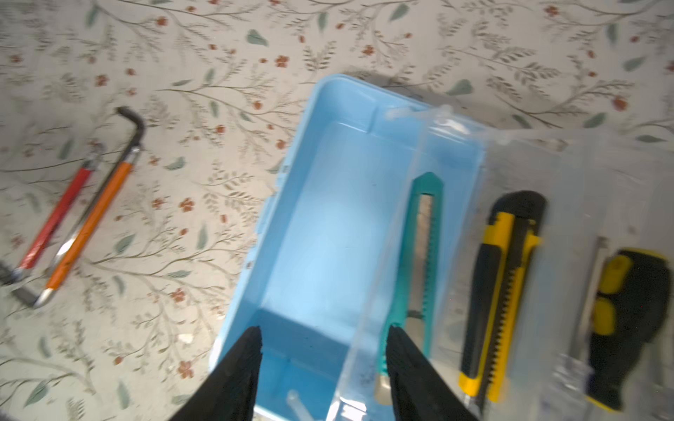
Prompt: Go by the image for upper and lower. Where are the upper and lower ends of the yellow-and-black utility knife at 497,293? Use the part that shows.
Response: 517,189 and 475,408

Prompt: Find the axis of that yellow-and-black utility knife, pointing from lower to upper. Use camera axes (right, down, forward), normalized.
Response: (0.24, -0.97, 0.06)

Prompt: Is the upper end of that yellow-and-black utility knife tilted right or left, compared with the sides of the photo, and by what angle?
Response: 11 deg right.

